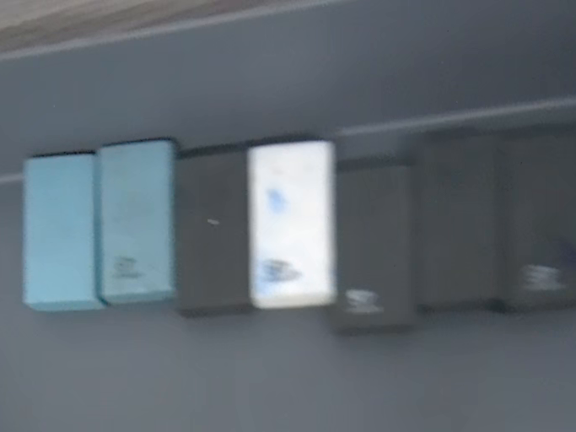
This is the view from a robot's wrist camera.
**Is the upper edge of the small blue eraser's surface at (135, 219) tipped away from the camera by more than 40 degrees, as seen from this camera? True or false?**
False.

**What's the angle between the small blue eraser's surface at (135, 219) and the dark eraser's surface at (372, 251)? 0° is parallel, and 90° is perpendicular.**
5 degrees.

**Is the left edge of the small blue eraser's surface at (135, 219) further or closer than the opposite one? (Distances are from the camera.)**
Further.

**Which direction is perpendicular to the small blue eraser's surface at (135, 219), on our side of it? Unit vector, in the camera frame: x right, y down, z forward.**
x=-0.10, y=-0.40, z=-0.91

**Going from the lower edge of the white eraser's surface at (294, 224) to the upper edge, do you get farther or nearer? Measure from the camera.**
Farther.

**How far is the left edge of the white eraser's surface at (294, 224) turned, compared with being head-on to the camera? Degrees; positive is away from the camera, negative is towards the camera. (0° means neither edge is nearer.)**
4

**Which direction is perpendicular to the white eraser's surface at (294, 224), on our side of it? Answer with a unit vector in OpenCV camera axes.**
x=-0.07, y=-0.43, z=-0.90

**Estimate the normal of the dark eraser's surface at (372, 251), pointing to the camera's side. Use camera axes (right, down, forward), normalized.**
x=-0.02, y=-0.43, z=-0.90

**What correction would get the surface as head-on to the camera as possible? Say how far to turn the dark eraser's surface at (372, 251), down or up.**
Turn it 23 degrees down.

